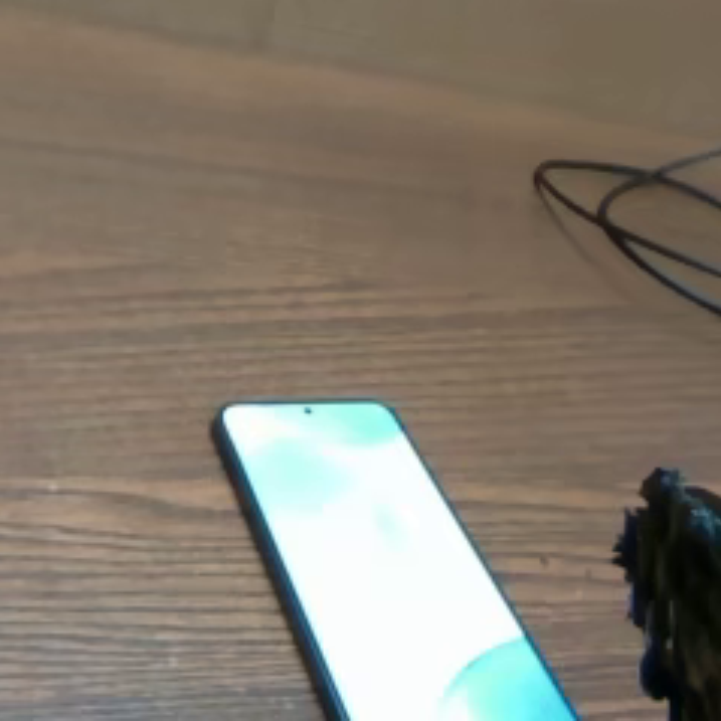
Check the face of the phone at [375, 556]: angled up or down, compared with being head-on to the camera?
up
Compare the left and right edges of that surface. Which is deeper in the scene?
the right edge
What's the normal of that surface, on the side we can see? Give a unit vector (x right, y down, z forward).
(0.36, -0.72, -0.59)
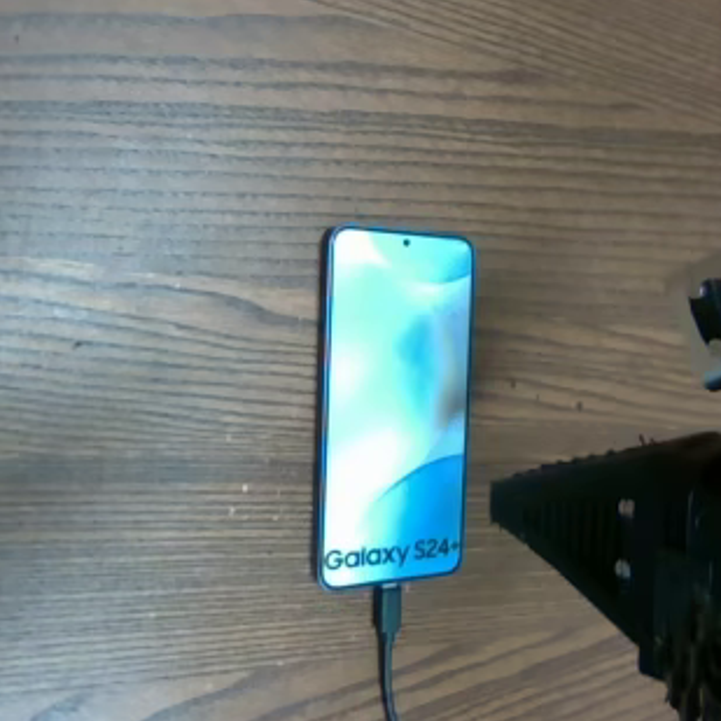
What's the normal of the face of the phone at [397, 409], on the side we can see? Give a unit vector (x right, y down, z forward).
(0.47, 0.05, -0.88)
